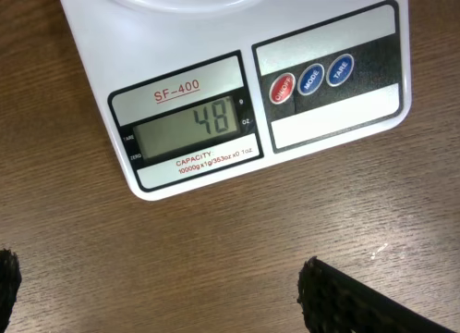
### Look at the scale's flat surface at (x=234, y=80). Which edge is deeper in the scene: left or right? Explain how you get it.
Normal (right, down, forward): x=0.21, y=0.31, z=-0.93
Result: The right edge.

